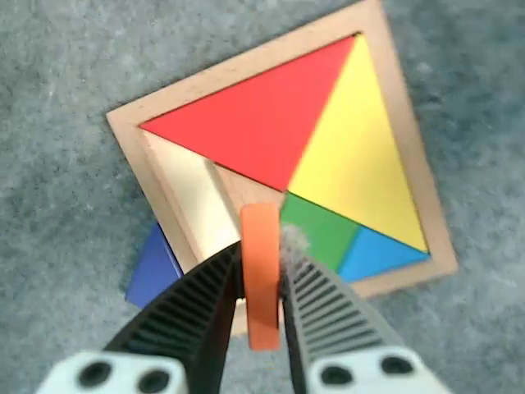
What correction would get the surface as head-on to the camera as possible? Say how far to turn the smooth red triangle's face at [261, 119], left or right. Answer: turn it right by 4 degrees
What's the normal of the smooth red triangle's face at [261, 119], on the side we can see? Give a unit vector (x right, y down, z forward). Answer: x=-0.07, y=0.25, z=-0.97
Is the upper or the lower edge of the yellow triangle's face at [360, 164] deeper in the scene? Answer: lower
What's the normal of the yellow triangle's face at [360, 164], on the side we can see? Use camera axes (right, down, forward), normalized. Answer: x=-0.04, y=0.24, z=-0.97
